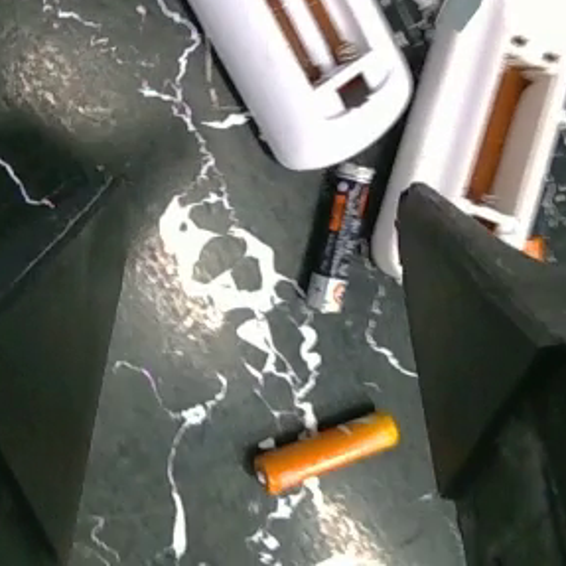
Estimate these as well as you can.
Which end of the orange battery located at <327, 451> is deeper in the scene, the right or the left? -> Right.
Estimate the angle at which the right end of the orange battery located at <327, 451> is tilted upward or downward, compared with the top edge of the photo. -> Up by 20 degrees.
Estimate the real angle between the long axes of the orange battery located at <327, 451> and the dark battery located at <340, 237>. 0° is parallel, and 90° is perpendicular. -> 67 degrees.
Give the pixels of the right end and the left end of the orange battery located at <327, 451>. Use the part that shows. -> <397, 426> and <257, 476>
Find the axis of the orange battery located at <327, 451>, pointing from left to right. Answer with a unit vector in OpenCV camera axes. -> (0.91, -0.24, 0.34)
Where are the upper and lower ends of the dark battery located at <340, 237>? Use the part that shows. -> <360, 165> and <319, 311>
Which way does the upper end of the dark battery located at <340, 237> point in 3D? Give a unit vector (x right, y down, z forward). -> (0.27, -0.94, -0.22)
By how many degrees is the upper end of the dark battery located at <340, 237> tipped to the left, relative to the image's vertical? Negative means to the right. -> -16
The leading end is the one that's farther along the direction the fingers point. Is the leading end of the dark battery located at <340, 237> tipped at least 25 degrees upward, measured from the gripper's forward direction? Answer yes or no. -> Yes.
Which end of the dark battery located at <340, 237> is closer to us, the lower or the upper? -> Upper.
